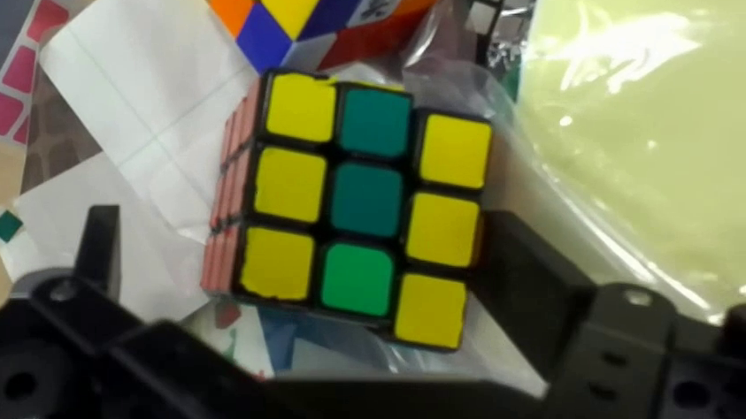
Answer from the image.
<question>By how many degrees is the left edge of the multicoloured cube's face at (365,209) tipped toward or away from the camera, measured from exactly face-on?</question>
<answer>Toward by 15°</answer>
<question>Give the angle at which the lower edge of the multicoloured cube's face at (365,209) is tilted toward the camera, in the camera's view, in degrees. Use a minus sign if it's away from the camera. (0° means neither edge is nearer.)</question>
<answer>2</answer>
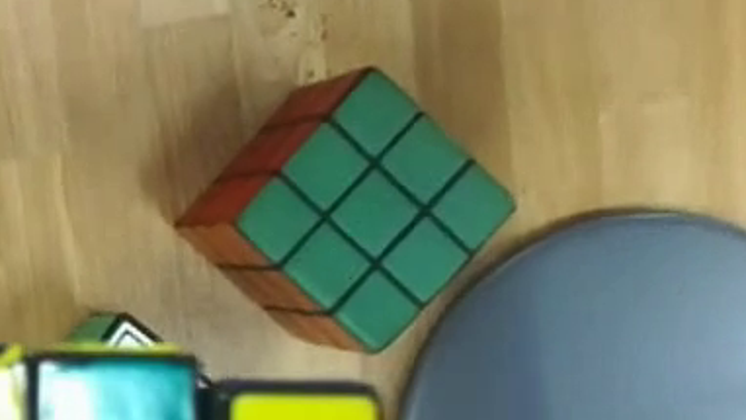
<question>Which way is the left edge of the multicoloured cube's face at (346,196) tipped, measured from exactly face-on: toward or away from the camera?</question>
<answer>Toward</answer>
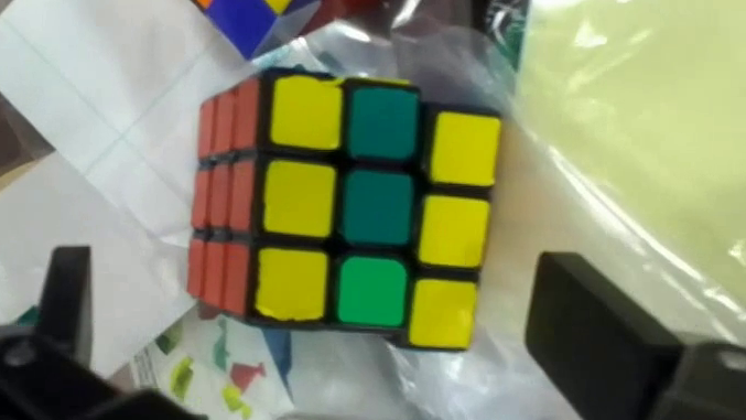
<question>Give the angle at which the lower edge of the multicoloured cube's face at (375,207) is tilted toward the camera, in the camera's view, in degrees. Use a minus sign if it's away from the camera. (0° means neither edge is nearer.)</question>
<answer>-4</answer>
